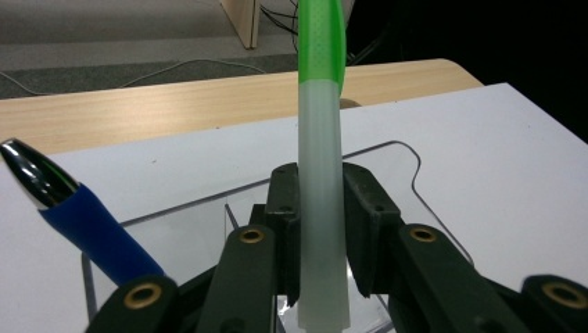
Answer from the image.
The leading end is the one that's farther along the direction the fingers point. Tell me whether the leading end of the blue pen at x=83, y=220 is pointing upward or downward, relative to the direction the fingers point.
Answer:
down
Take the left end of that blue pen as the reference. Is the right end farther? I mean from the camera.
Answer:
yes
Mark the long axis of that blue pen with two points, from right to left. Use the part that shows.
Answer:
x=150, y=286 and x=2, y=143
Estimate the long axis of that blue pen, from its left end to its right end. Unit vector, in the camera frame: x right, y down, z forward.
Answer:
[0.31, 0.77, 0.55]
